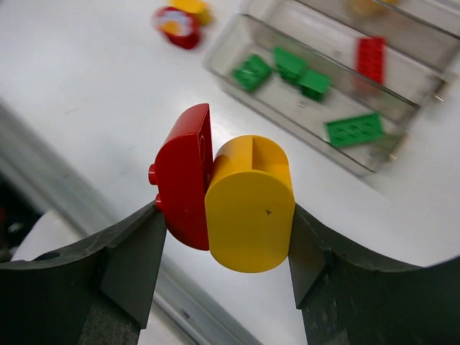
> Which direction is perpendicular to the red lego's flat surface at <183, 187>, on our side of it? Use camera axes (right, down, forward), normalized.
x=-0.11, y=0.52, z=-0.85
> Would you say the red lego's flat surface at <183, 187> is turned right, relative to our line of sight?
No
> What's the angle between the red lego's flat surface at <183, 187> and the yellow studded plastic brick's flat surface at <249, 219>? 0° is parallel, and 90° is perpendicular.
6 degrees
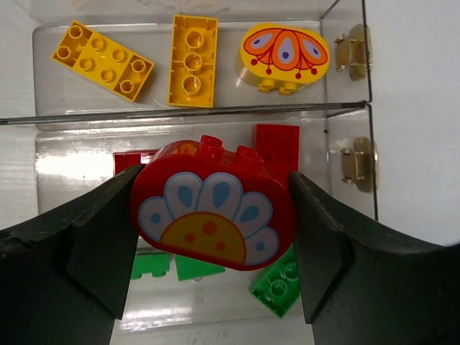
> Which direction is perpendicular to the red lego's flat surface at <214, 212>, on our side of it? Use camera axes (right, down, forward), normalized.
x=-0.01, y=0.37, z=-0.93
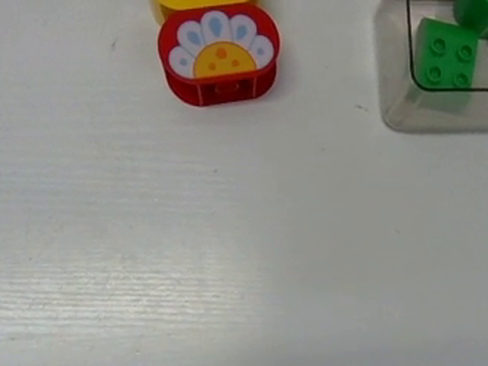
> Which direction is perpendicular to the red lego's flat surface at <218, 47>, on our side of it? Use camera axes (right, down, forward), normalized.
x=0.01, y=-0.24, z=-0.97
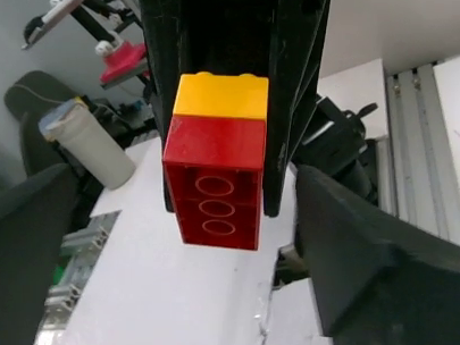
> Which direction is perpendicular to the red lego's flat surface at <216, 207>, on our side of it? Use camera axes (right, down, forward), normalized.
x=-0.07, y=0.79, z=-0.61
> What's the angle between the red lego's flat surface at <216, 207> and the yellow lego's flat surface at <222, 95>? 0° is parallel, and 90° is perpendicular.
82 degrees
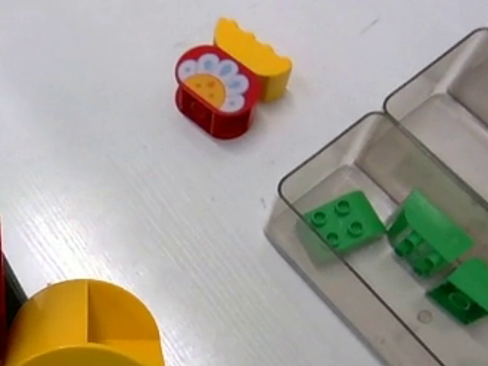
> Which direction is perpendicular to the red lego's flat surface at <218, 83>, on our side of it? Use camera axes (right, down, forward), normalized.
x=0.09, y=-0.44, z=-0.90
